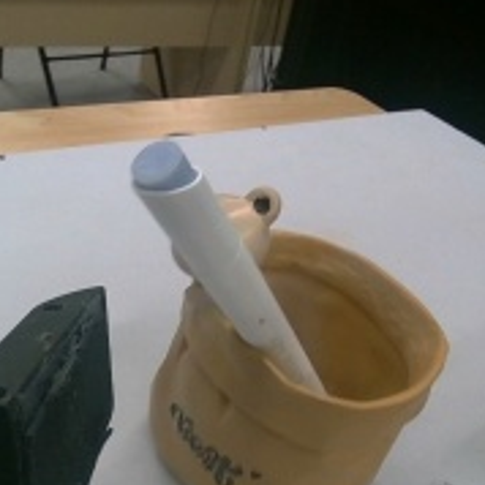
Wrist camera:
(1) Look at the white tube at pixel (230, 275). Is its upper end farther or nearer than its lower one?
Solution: nearer
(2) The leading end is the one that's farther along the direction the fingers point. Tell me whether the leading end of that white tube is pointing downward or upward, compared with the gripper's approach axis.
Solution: down
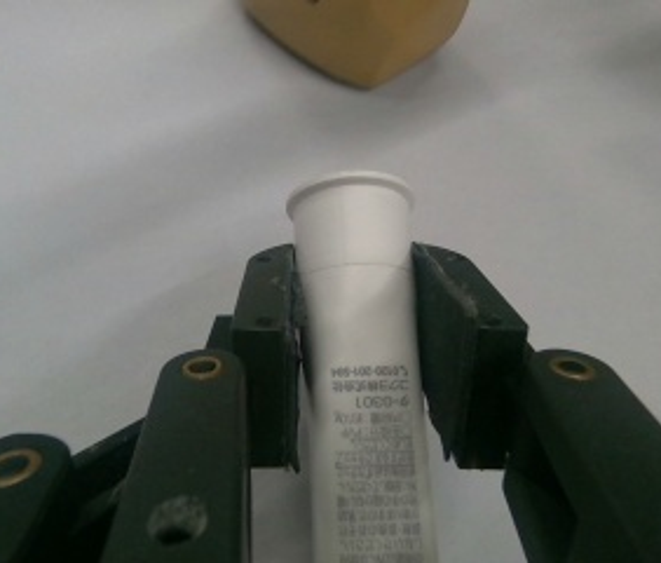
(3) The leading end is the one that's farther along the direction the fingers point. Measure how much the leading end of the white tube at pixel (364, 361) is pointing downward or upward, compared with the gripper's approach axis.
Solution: up by 57°
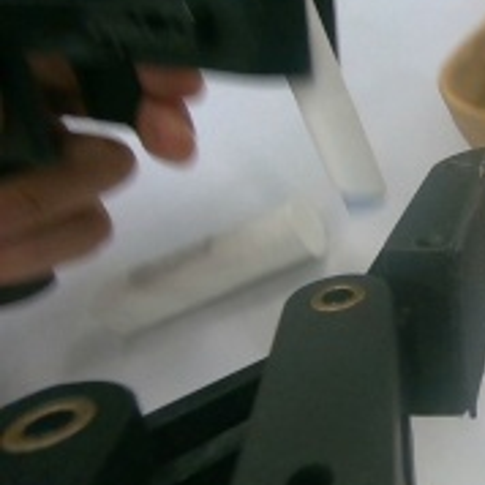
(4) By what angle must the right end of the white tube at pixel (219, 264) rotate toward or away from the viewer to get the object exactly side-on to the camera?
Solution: turn it away from the viewer by 29°
